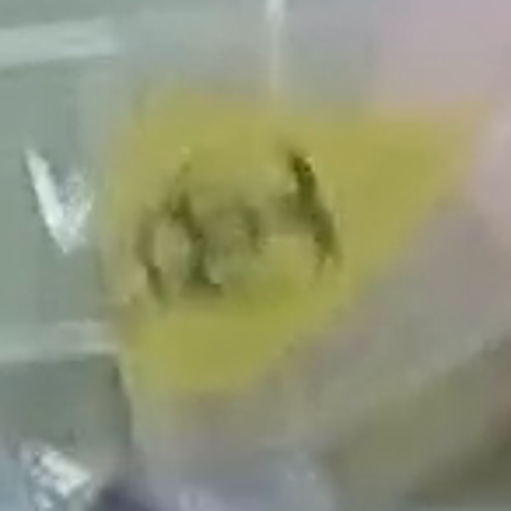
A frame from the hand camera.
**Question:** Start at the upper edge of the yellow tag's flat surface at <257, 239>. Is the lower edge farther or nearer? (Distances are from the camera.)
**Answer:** nearer

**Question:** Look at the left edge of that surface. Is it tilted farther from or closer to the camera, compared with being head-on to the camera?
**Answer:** farther

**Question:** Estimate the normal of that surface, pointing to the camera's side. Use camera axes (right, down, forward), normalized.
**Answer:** x=-0.48, y=-0.66, z=-0.58

